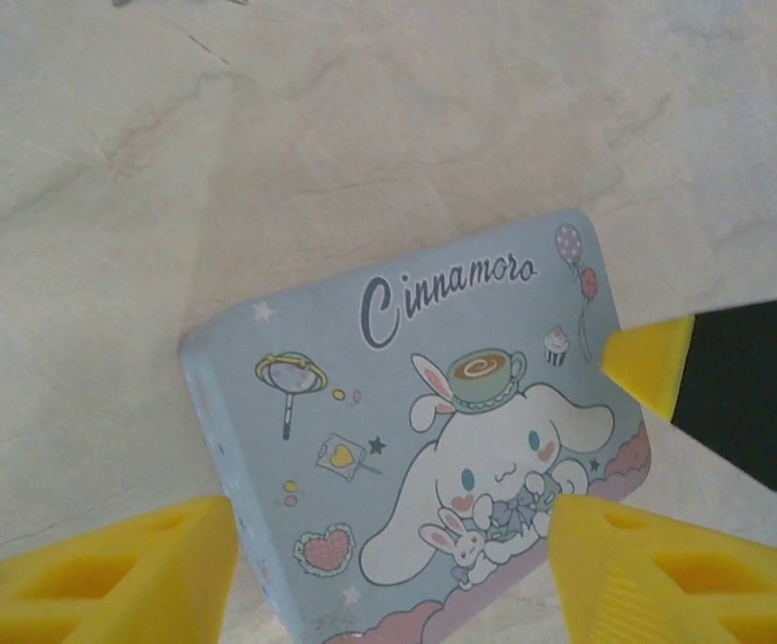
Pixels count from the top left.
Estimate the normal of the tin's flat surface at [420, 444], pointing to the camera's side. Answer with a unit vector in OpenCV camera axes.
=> [0.51, -0.07, -0.86]
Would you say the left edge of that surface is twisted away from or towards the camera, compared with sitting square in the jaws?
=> towards the camera
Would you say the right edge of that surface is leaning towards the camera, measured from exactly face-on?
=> nope
